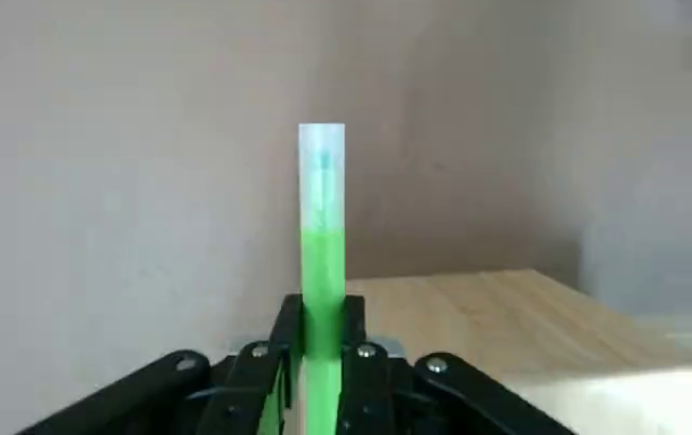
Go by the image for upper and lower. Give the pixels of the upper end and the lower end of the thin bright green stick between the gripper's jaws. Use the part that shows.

column 319, row 123 and column 324, row 434

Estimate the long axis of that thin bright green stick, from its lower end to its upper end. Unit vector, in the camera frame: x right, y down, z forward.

x=-0.02, y=-1.00, z=-0.10

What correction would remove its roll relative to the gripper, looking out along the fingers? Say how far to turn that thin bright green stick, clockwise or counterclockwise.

turn it 1° CW

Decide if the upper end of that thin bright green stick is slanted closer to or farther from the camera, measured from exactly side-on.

closer

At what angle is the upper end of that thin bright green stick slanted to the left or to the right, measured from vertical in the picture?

1° left

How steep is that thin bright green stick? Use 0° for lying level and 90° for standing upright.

4°

